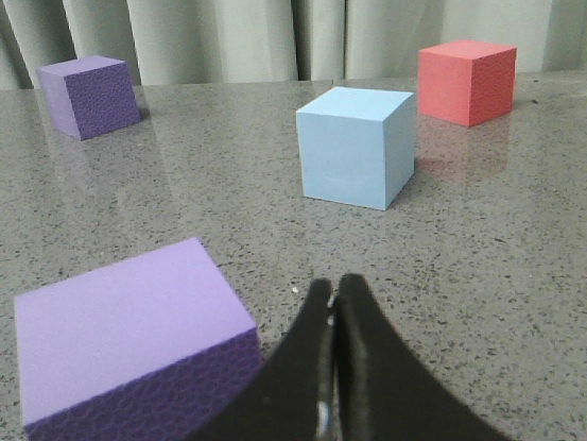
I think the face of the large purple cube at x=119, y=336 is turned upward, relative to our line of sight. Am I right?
Yes.

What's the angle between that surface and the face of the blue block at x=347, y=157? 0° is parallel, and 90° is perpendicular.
89 degrees.

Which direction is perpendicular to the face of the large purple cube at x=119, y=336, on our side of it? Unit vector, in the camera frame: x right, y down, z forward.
x=-0.08, y=-0.86, z=-0.50

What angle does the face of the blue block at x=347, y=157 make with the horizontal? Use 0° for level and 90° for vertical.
89 degrees.

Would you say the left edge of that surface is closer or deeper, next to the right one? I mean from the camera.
Deeper.

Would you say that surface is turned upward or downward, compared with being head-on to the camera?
Down.

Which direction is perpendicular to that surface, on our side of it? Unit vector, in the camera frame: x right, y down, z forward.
x=-0.48, y=0.46, z=-0.74

